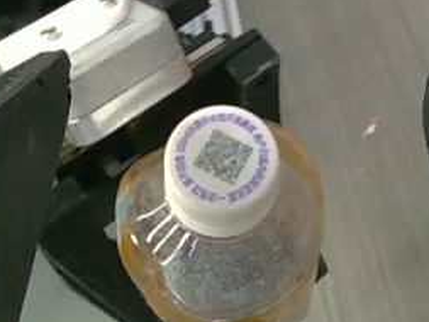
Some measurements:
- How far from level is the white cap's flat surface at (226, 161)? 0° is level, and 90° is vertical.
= 36 degrees
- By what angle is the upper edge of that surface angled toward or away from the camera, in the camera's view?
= 17 degrees away
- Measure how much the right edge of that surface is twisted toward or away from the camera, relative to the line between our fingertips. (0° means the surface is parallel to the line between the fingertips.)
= 1 degree toward
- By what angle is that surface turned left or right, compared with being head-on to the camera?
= 3 degrees left
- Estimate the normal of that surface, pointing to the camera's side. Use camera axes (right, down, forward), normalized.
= x=-0.06, y=-0.30, z=-0.95
